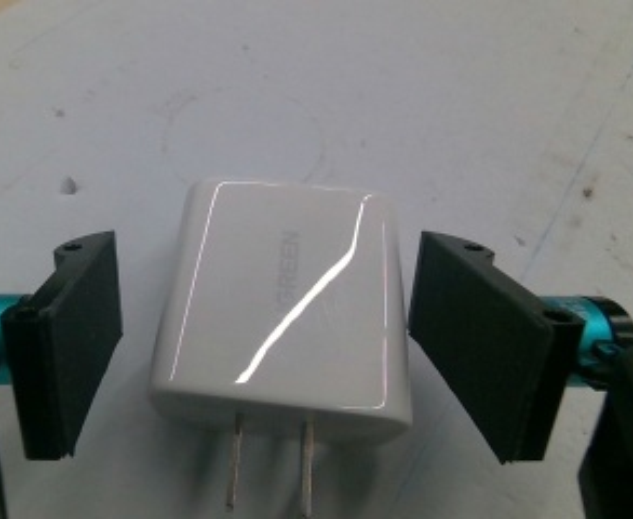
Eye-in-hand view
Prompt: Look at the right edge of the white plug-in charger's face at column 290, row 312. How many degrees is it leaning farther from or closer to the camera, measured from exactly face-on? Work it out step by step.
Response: Normal (right, down, forward): (0.16, -0.50, -0.85)
Result: Farther by 8°

